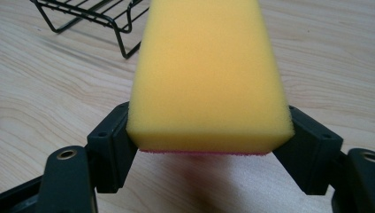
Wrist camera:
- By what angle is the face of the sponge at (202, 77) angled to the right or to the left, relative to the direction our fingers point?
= 0°
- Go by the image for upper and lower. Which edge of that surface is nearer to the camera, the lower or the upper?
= lower
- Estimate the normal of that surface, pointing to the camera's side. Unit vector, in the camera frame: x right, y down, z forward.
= (0.01, -0.44, -0.90)
